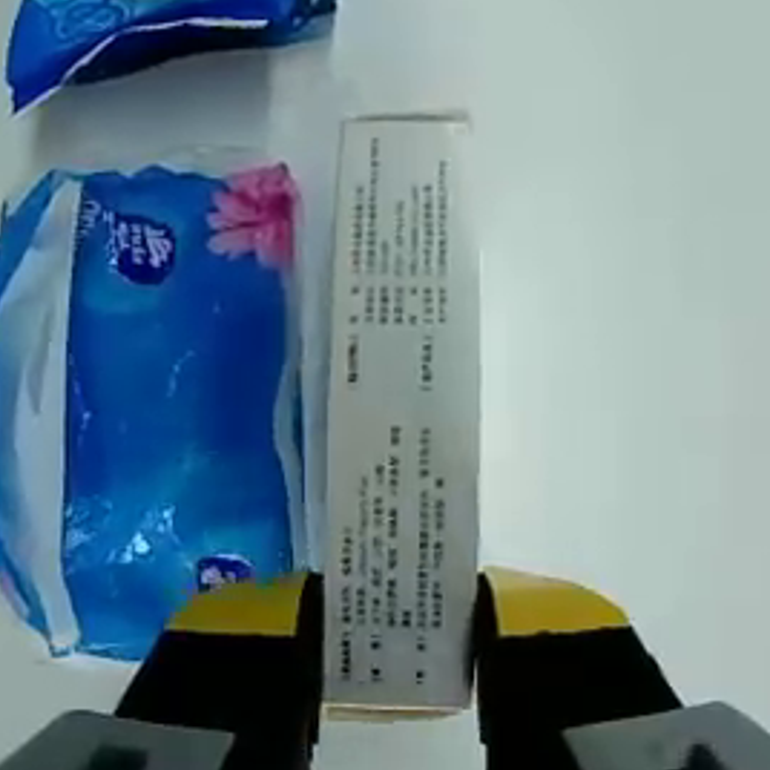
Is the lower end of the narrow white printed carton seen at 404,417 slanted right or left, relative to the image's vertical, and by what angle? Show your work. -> Ends: lower 403,718; upper 404,113
Result: 0 degrees
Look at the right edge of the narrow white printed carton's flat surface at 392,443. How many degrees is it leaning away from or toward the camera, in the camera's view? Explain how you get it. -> Normal (right, down, forward): x=-0.04, y=-0.11, z=-0.99
Result: 1 degree toward
